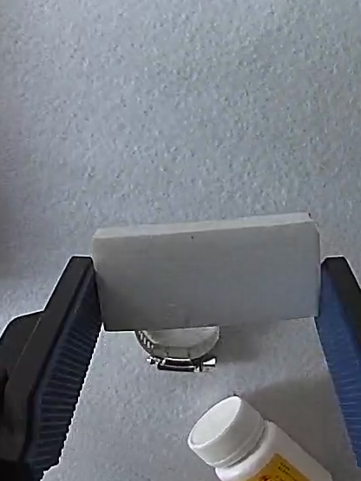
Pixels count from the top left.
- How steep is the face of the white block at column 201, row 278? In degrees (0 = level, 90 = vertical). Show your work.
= Normal (right, down, forward): [-0.08, 0.30, -0.95]
Up: [-0.04, 0.22, -0.97]
Result: 6 degrees
